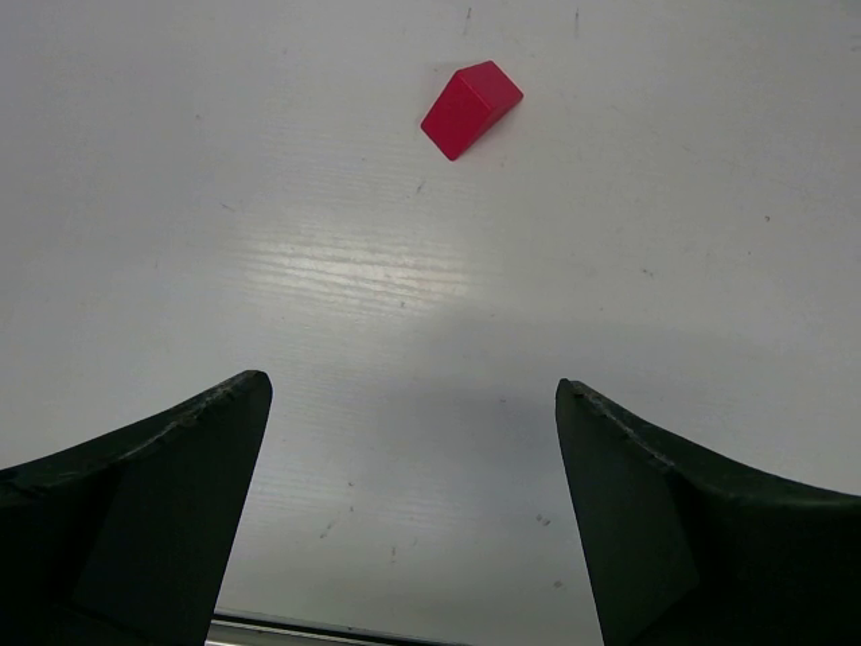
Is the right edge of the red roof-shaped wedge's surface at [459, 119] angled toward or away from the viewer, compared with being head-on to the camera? toward
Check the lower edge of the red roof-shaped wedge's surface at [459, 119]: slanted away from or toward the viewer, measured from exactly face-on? away
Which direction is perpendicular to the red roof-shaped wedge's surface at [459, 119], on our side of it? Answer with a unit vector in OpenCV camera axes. x=-0.55, y=0.55, z=-0.63
